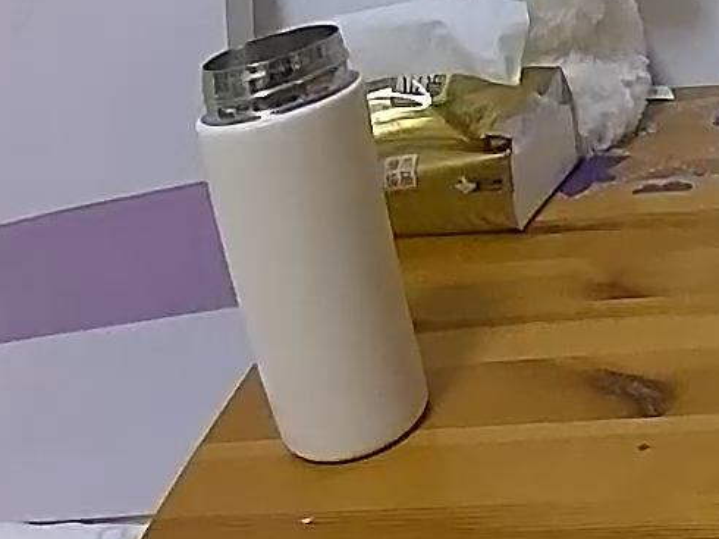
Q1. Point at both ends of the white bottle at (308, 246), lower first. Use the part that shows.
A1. (364, 455) and (268, 35)

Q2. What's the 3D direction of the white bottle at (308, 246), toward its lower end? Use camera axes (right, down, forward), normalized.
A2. (0.23, 0.89, 0.39)

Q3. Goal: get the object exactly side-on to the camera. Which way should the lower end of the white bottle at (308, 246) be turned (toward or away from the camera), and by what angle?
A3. Turn it toward the camera by 22 degrees

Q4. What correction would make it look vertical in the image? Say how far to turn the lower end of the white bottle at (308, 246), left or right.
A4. Turn it left by 13 degrees

